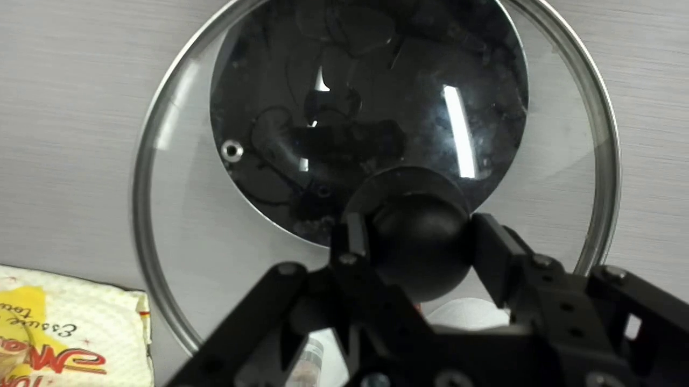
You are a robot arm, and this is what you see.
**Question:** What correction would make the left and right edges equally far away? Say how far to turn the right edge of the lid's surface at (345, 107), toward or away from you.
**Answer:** turn it 5° toward me

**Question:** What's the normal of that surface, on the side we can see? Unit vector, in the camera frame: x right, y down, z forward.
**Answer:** (0.09, 0.20, -0.98)

